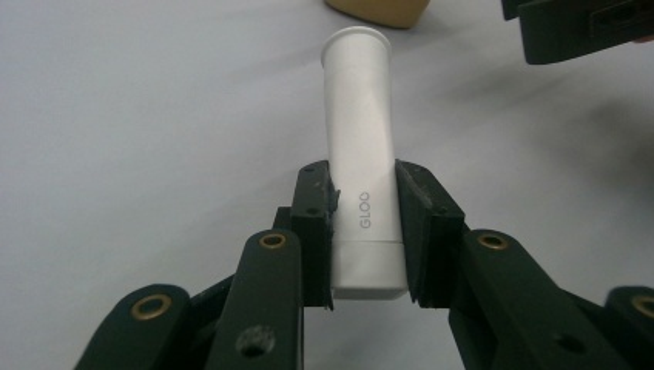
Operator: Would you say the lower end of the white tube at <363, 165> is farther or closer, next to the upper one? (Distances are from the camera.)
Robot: closer
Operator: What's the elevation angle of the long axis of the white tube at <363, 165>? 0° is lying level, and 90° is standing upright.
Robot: 14 degrees
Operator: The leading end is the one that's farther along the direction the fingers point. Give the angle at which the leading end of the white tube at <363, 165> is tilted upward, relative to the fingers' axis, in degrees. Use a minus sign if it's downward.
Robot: 52
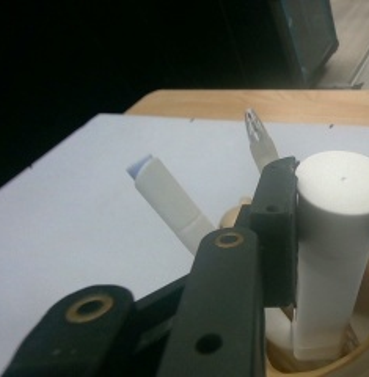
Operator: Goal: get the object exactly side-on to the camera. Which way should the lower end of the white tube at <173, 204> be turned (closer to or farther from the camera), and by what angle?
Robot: turn it 8 degrees closer to the camera
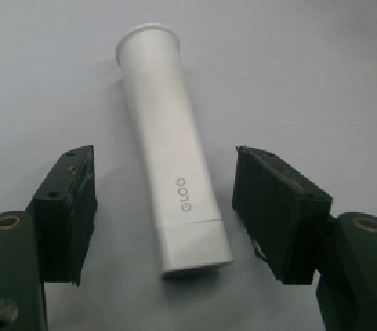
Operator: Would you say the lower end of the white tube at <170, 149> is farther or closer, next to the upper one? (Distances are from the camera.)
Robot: closer
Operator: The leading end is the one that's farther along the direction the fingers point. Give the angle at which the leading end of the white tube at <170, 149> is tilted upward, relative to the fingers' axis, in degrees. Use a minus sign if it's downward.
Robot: 46
